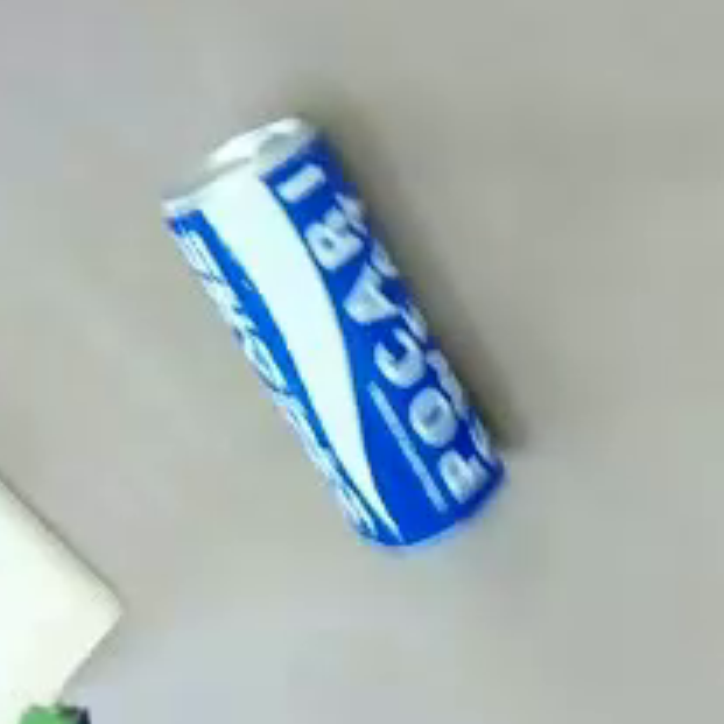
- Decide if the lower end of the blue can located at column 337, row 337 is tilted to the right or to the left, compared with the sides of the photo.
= To the right.
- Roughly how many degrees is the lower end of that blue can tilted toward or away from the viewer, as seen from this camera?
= 20 degrees away from the viewer.
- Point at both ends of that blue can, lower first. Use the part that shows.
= column 451, row 529 and column 223, row 145
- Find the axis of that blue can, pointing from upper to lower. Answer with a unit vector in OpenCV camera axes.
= [0.47, 0.80, 0.36]
